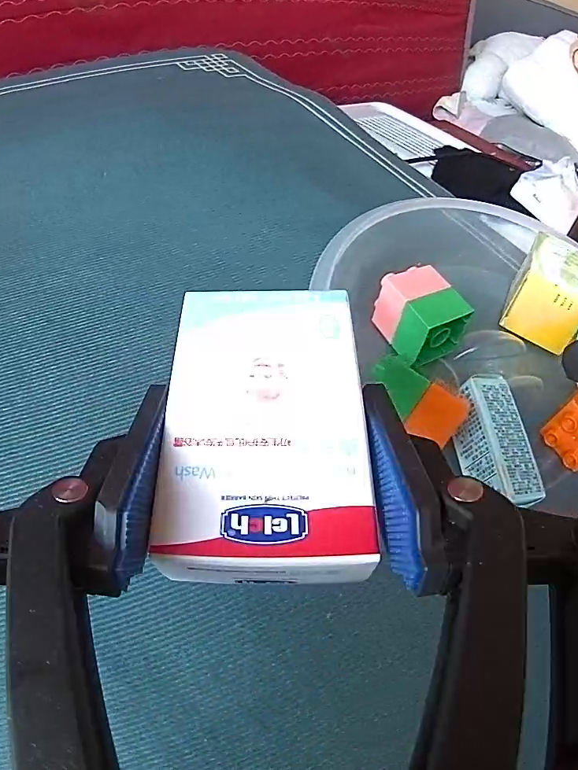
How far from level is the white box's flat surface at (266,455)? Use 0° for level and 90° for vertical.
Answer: 8°
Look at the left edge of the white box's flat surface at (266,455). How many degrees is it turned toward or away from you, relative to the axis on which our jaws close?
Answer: 2° away
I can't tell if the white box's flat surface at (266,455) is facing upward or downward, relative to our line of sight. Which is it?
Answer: up
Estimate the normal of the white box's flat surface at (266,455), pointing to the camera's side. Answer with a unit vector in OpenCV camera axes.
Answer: [0.03, -0.53, -0.85]
